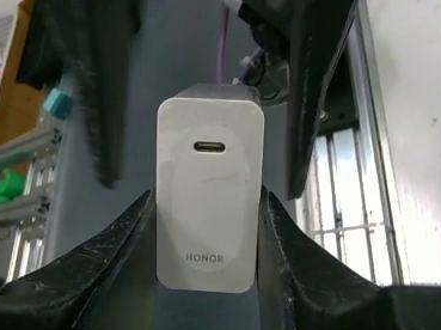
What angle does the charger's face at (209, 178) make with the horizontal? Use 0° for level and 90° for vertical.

46°

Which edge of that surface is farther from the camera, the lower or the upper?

lower

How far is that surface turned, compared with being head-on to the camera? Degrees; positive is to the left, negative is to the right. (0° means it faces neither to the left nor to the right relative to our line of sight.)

5

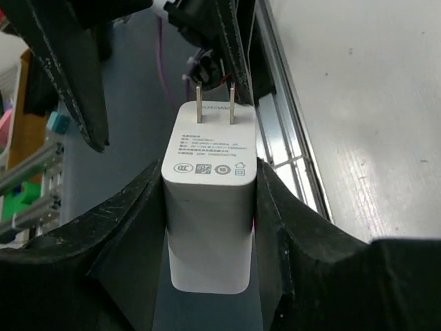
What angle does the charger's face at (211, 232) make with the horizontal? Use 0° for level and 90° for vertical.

63°

